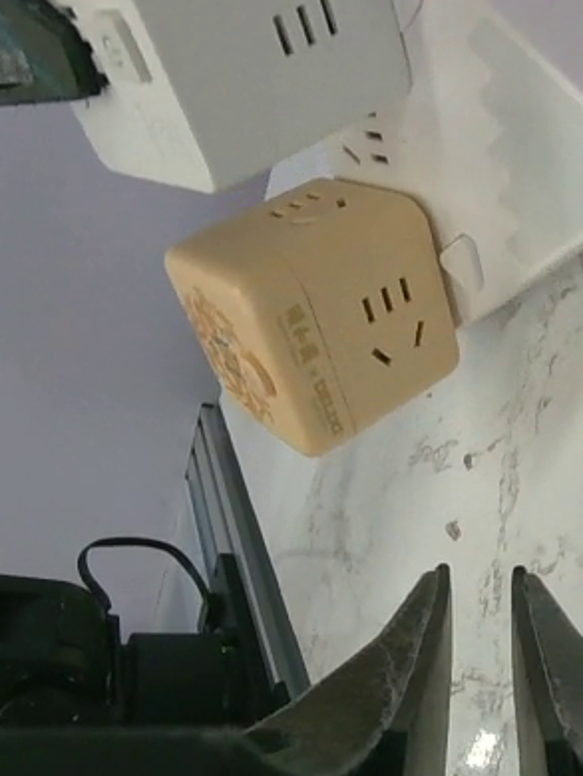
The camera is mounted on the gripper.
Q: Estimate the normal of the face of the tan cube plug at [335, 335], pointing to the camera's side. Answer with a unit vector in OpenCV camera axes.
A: (0.46, 0.28, -0.84)
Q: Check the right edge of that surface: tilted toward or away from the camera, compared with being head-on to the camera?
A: away from the camera
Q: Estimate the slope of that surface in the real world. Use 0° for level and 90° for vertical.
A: 75 deg
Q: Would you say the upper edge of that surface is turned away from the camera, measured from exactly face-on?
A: nope
